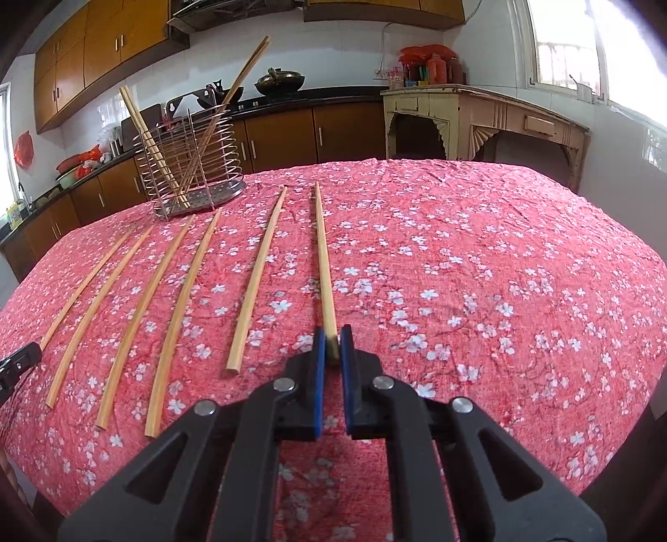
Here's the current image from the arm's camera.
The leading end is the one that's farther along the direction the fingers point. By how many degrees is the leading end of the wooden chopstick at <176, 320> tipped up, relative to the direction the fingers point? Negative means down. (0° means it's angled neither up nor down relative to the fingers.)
22
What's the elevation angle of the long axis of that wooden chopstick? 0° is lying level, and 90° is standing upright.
0 degrees
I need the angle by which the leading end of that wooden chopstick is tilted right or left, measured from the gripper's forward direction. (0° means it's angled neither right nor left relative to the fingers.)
left by 12 degrees
